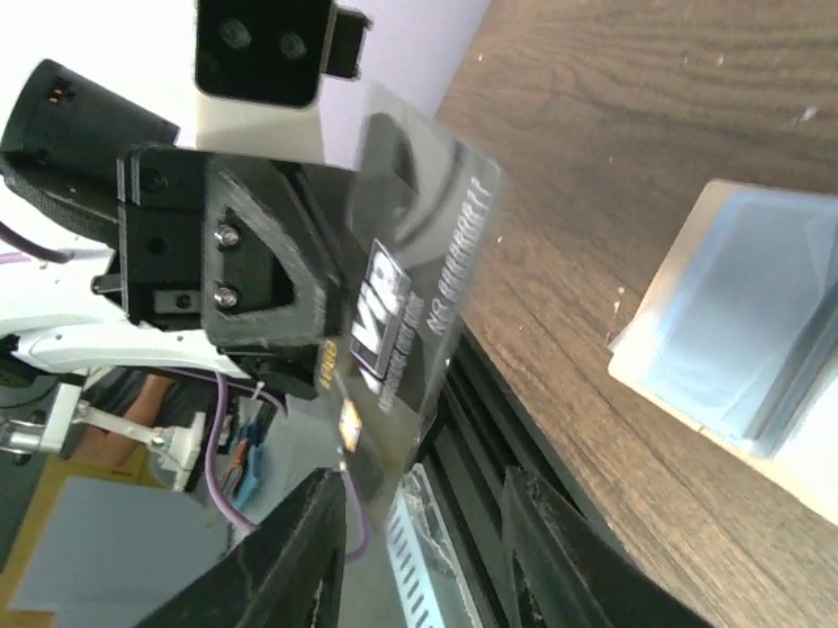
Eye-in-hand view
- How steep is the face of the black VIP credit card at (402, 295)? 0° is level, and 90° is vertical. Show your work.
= Normal (right, down, forward): (-0.88, 0.03, -0.48)
Up: (-0.85, -0.30, -0.43)
Result: 19°.
